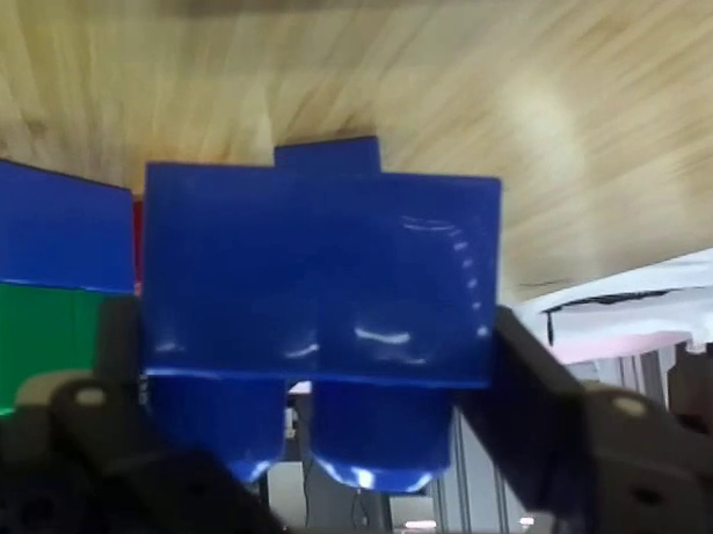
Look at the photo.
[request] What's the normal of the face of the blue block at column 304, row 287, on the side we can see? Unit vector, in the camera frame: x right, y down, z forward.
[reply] x=0.25, y=-0.08, z=-0.96
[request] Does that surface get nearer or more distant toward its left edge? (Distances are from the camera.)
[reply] nearer
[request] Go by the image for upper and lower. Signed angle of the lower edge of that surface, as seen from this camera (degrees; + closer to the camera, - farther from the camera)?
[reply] 3
